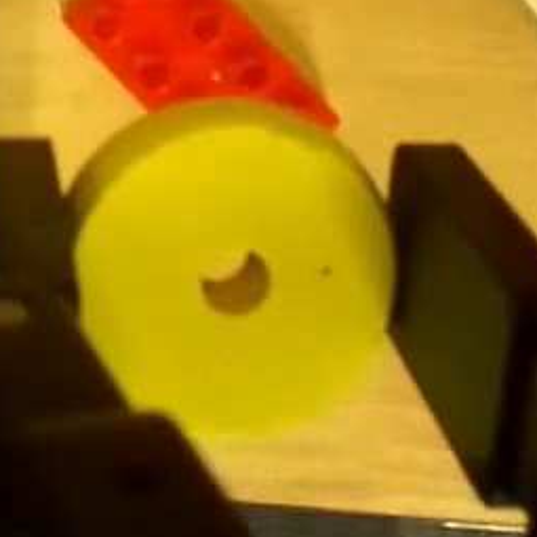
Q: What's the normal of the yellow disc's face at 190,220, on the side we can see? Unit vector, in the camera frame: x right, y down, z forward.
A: [0.18, 0.30, -0.94]
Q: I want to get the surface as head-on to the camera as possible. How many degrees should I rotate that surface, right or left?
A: turn it 8° left
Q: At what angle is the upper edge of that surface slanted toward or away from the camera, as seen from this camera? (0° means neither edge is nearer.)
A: 16° toward the camera
